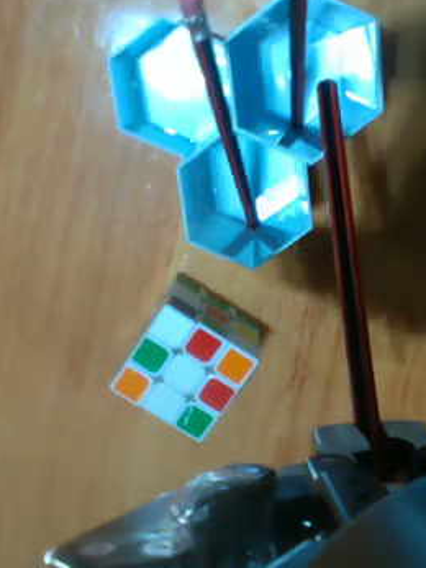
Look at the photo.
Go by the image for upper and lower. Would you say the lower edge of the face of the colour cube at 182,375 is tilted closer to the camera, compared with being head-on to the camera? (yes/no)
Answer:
no
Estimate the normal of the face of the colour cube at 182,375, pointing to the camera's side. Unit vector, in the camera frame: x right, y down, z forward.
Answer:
(-0.06, 0.32, -0.95)
